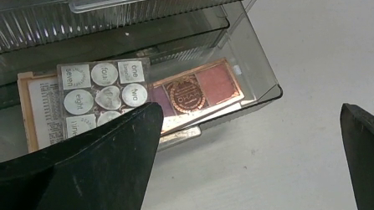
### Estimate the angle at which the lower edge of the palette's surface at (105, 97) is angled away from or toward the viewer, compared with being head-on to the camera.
toward by 13°

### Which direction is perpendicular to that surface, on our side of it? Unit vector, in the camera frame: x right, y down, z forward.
x=0.20, y=-0.21, z=-0.96

